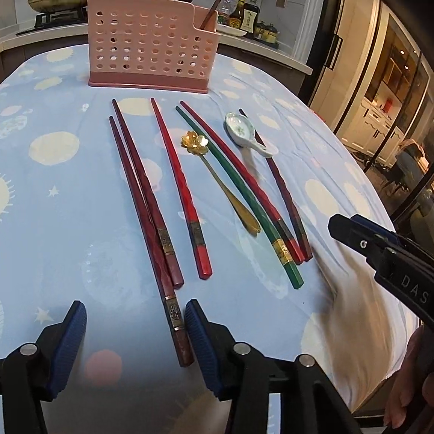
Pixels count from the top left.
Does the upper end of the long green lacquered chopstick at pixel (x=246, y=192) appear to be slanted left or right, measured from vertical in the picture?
Left

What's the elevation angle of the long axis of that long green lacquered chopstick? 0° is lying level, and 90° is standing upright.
0 deg

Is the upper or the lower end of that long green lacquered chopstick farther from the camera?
Upper

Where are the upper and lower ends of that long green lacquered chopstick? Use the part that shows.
(x=176, y=107) and (x=300, y=287)

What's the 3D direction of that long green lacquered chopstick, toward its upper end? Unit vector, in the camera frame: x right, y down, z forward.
(-0.44, -0.78, 0.44)

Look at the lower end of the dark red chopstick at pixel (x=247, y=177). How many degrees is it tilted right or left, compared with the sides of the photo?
37 deg right

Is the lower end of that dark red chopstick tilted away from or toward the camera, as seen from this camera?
Toward

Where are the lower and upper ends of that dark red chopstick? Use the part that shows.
(x=301, y=263) and (x=180, y=101)

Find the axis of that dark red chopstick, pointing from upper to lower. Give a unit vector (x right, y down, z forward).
(0.44, 0.78, -0.44)

